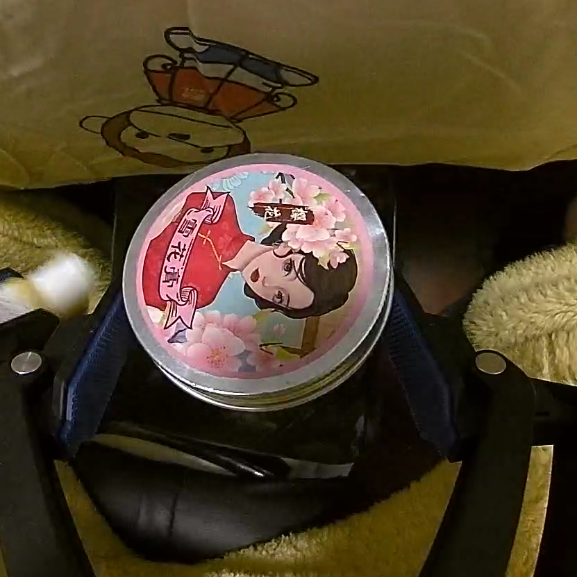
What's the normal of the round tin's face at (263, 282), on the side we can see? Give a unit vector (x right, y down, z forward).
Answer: (-0.07, -0.36, -0.93)
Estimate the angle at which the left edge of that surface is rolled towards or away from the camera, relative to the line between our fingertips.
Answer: 9 degrees away from the camera
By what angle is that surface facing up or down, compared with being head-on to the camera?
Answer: 22 degrees up
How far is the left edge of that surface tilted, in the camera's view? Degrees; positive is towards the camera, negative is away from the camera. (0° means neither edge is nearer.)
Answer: -8
